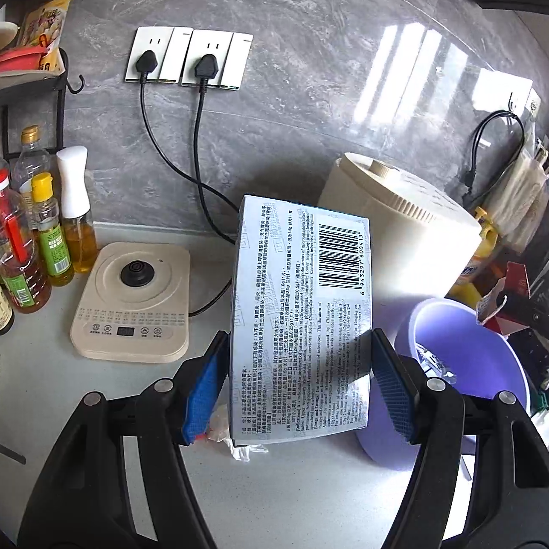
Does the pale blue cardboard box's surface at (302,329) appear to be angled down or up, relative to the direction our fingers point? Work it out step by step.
Normal (right, down, forward): (0.24, -0.17, -0.96)
Fingers: (0.07, -0.29, 0.95)
Result: Up.
